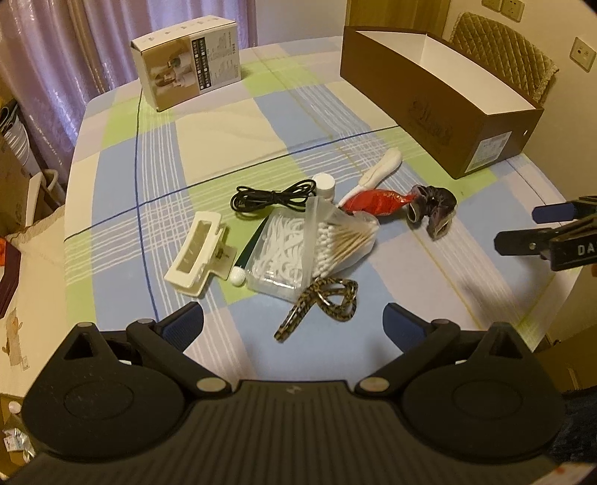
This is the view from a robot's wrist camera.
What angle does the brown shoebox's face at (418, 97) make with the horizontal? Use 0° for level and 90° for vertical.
88°.

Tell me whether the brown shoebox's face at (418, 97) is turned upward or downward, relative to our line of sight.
Downward.

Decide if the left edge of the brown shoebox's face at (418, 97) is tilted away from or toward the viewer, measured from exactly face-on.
Away from the viewer.

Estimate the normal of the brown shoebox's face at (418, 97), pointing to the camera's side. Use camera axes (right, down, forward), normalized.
(-0.91, 0.36, -0.21)

